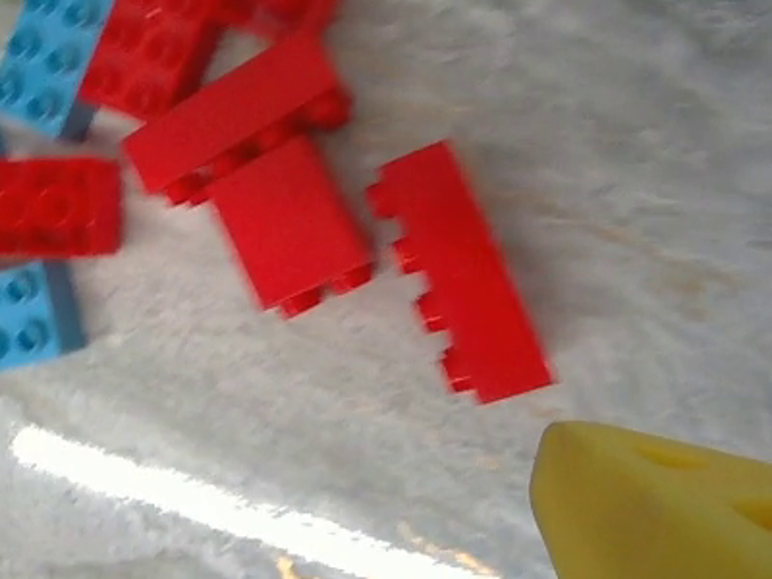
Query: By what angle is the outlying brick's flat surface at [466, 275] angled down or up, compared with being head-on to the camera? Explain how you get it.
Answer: Normal (right, down, forward): x=-0.11, y=0.07, z=-0.99
Result: 3° down.
